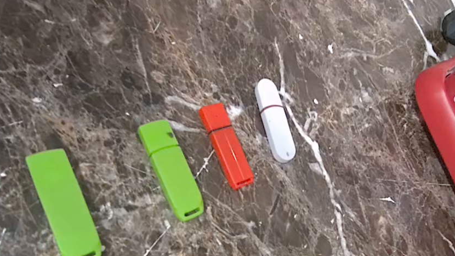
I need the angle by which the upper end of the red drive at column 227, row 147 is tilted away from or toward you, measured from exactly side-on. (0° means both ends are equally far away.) away from me by 14 degrees
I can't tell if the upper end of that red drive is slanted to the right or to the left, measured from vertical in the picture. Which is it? to the left
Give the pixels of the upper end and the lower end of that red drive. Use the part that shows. column 210, row 104 and column 243, row 187
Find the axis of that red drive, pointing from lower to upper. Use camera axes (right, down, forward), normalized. x=-0.36, y=-0.89, z=0.28
